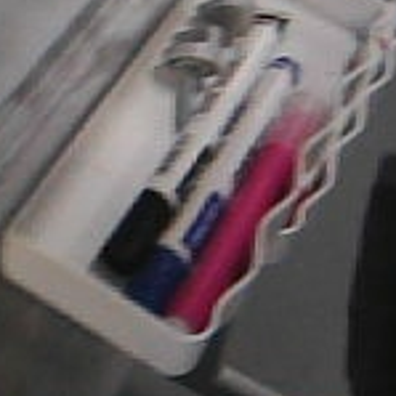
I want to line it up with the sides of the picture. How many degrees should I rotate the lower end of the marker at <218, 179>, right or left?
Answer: Turn it 30 degrees right.
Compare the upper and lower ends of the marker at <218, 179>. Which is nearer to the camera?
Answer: The lower end.
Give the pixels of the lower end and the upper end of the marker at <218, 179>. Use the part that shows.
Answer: <144, 305> and <289, 58>
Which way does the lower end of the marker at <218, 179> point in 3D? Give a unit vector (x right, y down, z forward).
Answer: (-0.42, 0.68, -0.60)
